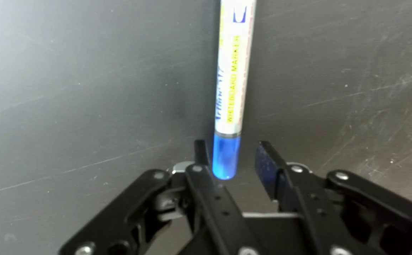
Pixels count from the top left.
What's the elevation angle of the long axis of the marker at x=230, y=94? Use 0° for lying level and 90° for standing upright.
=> 0°
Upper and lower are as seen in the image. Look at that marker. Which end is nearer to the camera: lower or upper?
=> upper
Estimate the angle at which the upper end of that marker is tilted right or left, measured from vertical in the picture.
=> right by 5°
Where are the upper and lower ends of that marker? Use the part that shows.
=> x=239, y=0 and x=222, y=179
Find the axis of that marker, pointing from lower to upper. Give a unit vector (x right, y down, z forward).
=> x=0.05, y=-0.89, z=-0.46
